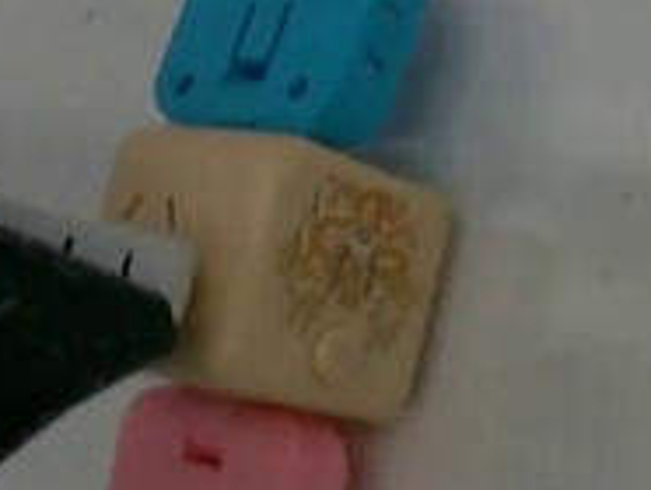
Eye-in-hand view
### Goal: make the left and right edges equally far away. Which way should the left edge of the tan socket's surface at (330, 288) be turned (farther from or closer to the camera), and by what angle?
turn it farther from the camera by 43 degrees

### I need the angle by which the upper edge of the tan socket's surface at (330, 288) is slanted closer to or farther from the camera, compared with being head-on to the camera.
closer by 7 degrees

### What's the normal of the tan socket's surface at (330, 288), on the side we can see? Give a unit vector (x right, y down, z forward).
[0.68, 0.07, -0.73]

